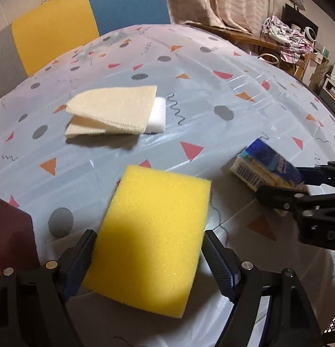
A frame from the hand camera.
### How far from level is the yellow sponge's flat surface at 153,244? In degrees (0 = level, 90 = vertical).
3°.

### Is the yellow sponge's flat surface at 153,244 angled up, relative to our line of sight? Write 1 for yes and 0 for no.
1

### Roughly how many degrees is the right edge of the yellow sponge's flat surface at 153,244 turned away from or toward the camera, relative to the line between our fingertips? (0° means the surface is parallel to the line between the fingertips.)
4° toward.

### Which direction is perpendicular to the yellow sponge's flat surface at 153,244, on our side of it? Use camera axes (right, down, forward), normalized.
(0.04, -0.57, -0.82)

